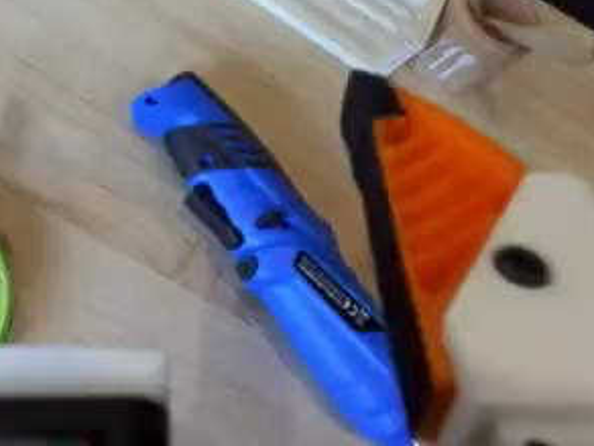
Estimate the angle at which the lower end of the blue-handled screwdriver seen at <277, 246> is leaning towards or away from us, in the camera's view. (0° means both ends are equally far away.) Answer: 6 deg towards us
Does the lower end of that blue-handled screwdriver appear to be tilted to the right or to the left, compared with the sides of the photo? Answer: to the right
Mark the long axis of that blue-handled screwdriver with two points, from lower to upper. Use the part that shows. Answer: <410, 444> and <163, 77>
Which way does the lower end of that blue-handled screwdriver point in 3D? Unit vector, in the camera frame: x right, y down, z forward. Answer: x=0.56, y=0.82, z=-0.11
